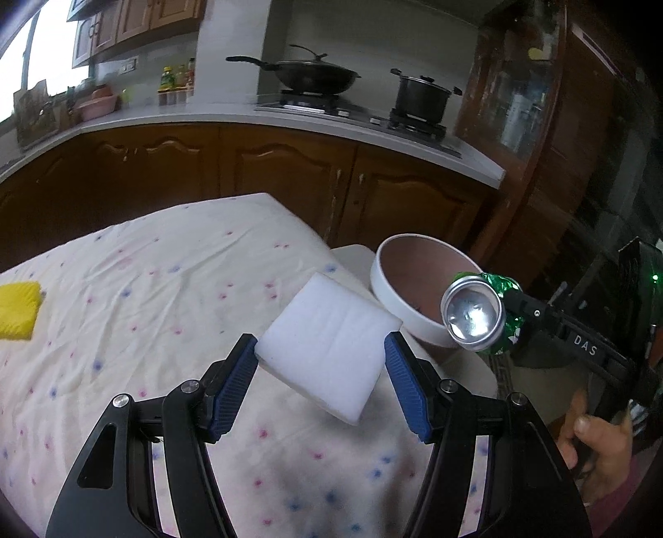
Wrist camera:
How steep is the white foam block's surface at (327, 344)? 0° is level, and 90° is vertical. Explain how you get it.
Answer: Normal (right, down, forward): (0.16, -0.62, -0.77)
Up: (0.18, -0.74, -0.65)
Result: 9°
